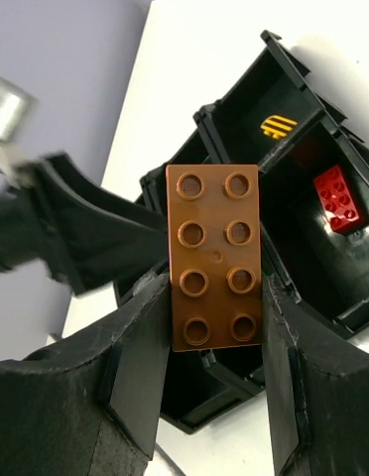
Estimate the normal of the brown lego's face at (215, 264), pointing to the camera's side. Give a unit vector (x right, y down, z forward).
x=0.06, y=-0.02, z=-1.00
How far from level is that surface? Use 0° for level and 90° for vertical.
53°
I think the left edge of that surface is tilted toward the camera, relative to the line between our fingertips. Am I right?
yes
